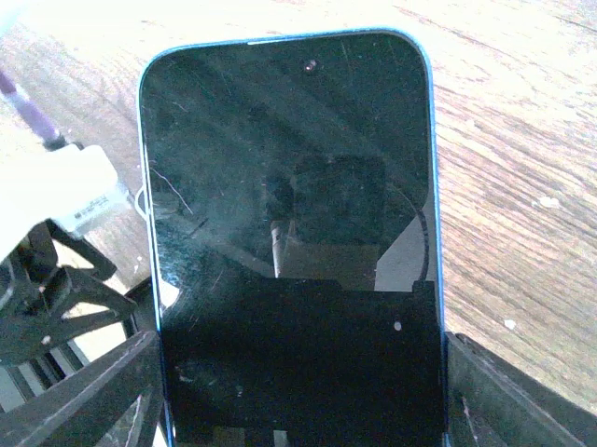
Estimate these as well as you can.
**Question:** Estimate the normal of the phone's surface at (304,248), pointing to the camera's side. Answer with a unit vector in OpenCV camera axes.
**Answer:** x=-0.08, y=0.05, z=-1.00

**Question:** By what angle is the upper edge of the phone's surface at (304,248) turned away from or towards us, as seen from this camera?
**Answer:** towards by 7 degrees

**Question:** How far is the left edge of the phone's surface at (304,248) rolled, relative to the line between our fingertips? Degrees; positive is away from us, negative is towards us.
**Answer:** 4

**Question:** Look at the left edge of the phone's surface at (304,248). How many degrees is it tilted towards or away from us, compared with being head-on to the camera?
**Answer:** away by 4 degrees

